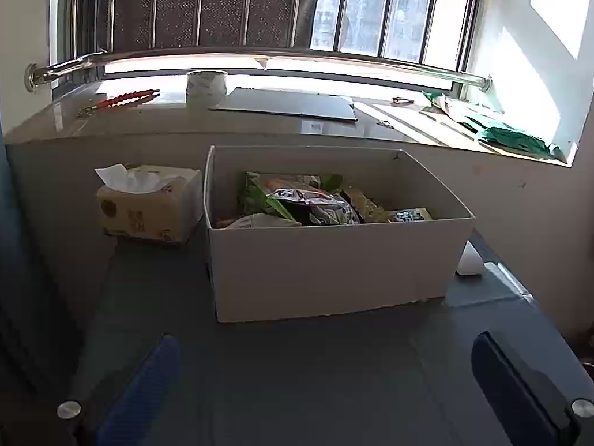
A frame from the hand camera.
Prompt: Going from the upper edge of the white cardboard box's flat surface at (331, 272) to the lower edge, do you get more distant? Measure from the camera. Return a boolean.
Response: true

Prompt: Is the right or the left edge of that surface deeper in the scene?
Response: right

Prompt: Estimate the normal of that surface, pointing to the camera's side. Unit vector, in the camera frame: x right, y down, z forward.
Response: [0.19, 0.54, -0.82]

